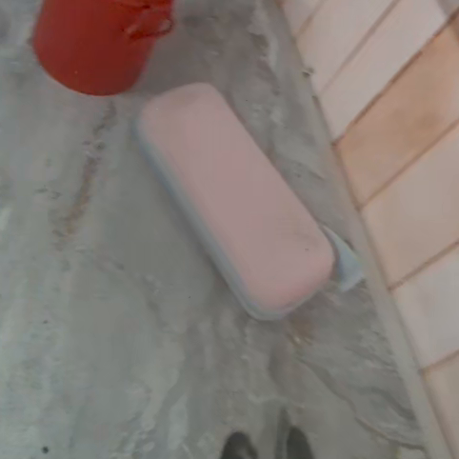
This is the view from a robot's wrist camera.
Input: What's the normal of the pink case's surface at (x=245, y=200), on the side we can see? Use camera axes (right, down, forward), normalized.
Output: x=0.20, y=-0.37, z=-0.91
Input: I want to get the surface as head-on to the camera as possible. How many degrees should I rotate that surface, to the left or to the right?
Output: turn it left by 14 degrees
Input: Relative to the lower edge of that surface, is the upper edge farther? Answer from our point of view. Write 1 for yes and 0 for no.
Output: 1
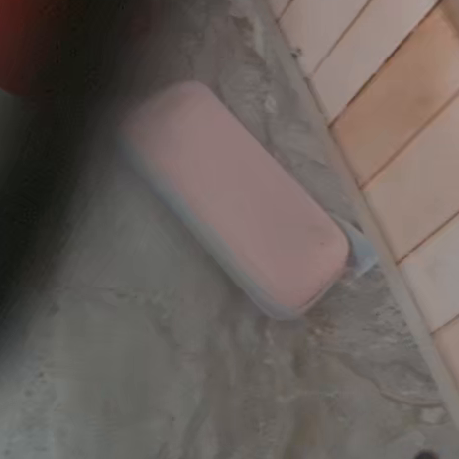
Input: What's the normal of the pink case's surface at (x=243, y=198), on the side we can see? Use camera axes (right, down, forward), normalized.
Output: x=0.21, y=-0.37, z=-0.90
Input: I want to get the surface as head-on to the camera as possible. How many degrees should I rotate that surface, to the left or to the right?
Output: turn it left by 15 degrees
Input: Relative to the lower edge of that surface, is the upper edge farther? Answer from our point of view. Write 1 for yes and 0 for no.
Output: 1
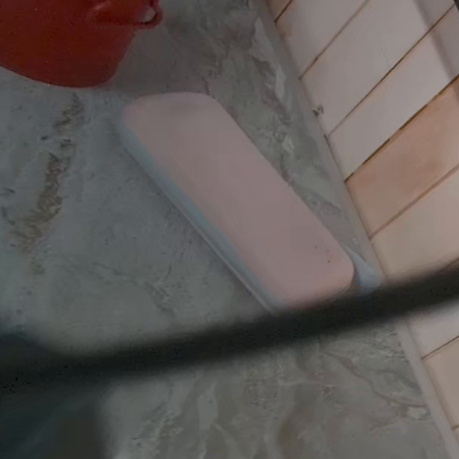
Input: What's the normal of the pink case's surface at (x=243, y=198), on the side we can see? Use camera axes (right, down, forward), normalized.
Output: x=0.30, y=-0.47, z=-0.83
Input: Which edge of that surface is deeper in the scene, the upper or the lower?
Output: upper
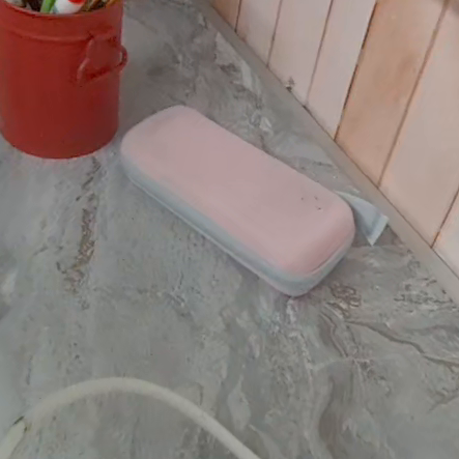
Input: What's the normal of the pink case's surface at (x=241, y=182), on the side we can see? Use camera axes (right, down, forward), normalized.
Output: x=0.02, y=-0.63, z=-0.78
